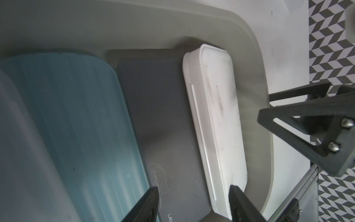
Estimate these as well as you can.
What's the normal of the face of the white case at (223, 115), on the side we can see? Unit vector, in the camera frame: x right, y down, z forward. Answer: [0.59, -0.02, -0.80]
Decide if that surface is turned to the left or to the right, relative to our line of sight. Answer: to the right
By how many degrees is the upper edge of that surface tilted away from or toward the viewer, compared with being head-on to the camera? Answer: 0 degrees
